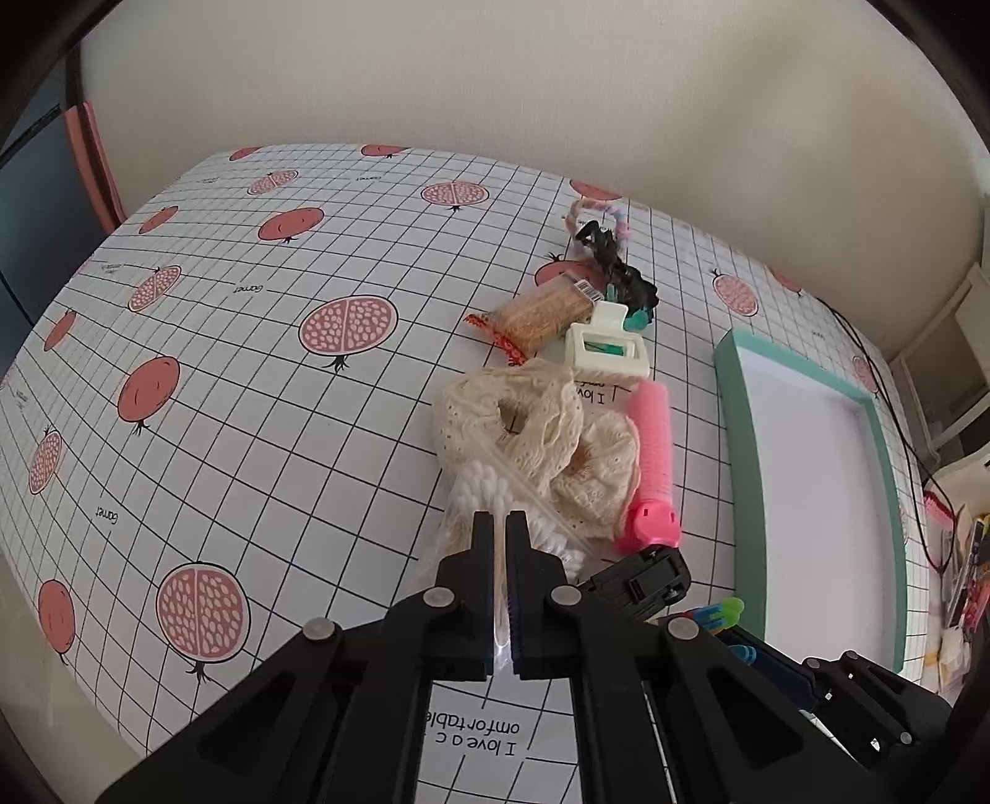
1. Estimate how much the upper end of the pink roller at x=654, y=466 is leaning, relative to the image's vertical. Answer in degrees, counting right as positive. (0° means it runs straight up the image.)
-2
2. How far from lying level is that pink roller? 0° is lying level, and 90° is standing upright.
4°.
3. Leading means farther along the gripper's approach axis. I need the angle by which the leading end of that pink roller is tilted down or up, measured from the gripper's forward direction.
42° up.
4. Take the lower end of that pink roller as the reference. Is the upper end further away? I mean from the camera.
Yes.
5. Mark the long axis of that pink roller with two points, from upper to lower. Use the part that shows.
x=648, y=379 and x=654, y=553
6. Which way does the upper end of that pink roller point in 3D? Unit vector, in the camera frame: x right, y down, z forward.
(0.18, -0.79, 0.59)
